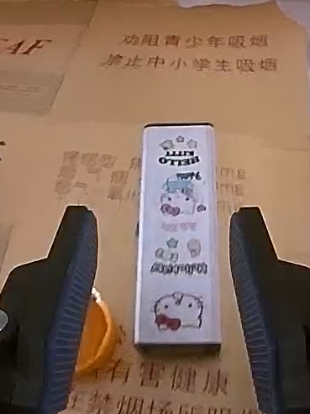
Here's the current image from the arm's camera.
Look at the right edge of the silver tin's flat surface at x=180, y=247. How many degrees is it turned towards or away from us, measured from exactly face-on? 5 degrees towards.
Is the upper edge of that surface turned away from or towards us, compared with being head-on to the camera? Away.
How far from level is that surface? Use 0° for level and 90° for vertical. 3 degrees.
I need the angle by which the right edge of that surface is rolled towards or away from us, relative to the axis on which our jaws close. 6 degrees towards.
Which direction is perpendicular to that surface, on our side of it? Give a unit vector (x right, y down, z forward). x=-0.13, y=-0.45, z=-0.88
